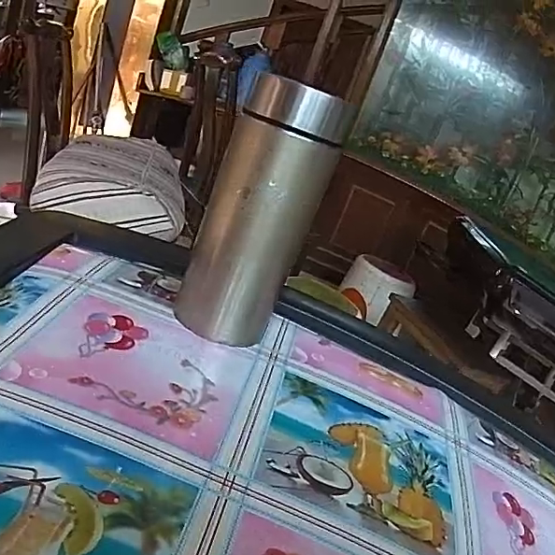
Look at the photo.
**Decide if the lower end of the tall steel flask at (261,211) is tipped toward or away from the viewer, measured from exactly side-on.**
Away.

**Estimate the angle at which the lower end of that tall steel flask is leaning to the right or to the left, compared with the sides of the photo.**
26° left.

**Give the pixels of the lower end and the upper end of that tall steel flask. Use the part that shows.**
(201,336) and (322,90)

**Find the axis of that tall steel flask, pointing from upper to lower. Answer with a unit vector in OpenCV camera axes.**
x=-0.44, y=0.85, z=0.28

